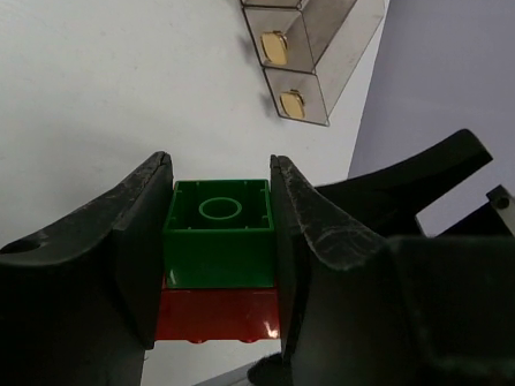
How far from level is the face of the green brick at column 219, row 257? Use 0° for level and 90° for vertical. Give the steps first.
Normal (right, down, forward): (0.03, 0.42, -0.91)
Up: (0.84, 0.25, -0.49)
Result: 55°

